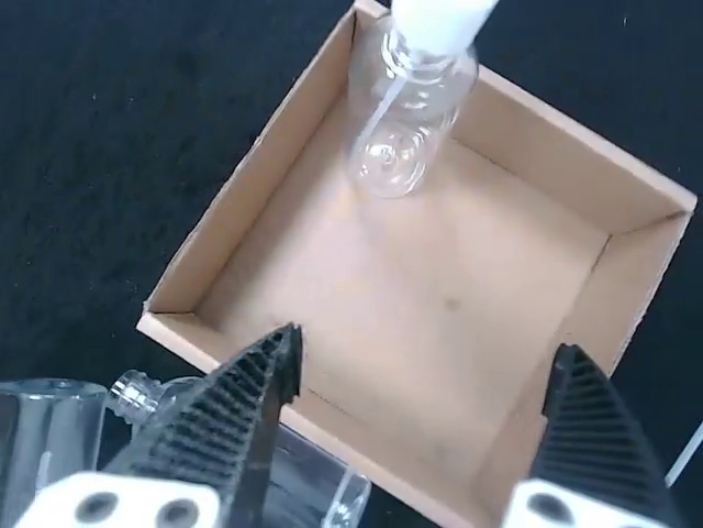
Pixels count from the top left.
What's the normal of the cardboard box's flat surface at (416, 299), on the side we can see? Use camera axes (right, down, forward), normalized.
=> [0.00, -0.08, -1.00]
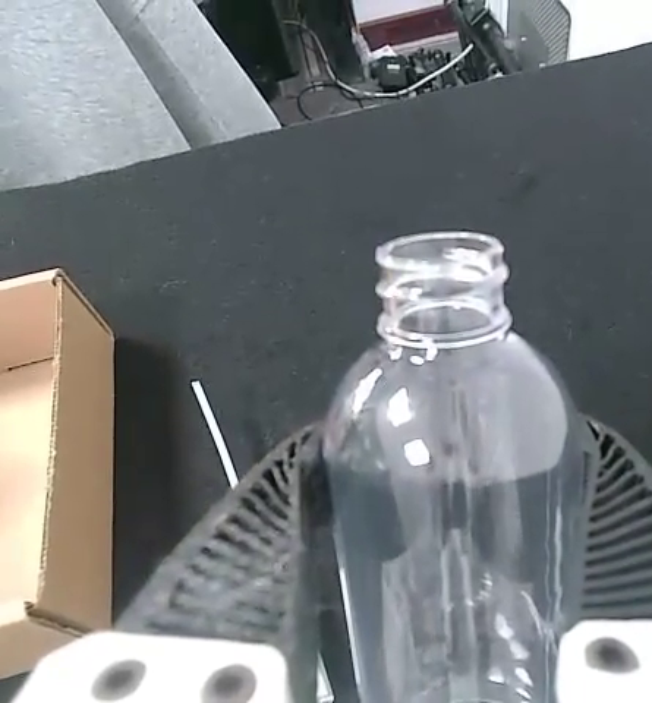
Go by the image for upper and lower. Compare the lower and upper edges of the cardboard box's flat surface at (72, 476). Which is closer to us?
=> lower
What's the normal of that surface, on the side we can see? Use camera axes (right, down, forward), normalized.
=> [0.96, -0.27, -0.06]
